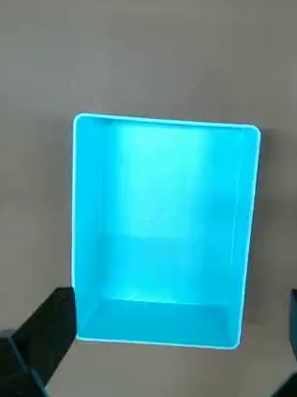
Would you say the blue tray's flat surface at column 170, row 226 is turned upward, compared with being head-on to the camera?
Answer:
no
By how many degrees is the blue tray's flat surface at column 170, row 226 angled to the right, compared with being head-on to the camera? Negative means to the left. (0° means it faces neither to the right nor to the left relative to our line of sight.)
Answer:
-5
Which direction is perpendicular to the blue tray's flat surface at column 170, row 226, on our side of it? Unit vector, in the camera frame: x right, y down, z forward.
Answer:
(-0.14, 0.23, -0.96)
